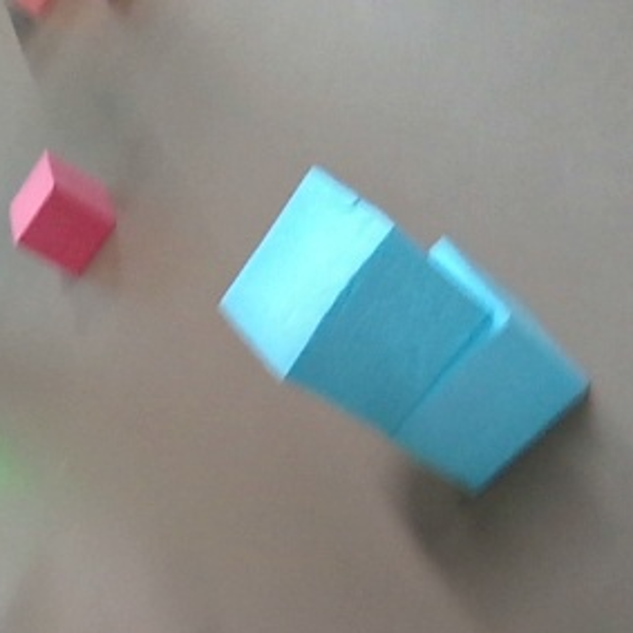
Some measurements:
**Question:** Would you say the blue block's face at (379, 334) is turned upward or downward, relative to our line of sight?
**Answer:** down

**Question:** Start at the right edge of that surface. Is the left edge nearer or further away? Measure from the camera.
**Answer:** nearer

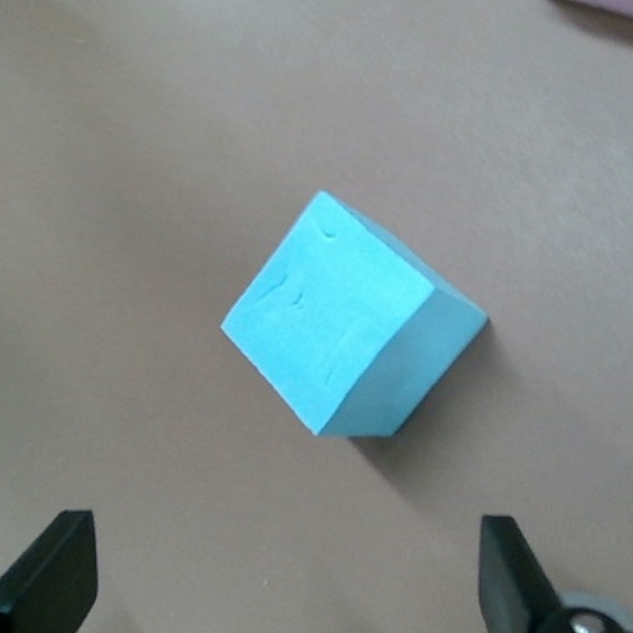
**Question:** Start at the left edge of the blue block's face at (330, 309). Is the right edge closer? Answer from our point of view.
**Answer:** yes

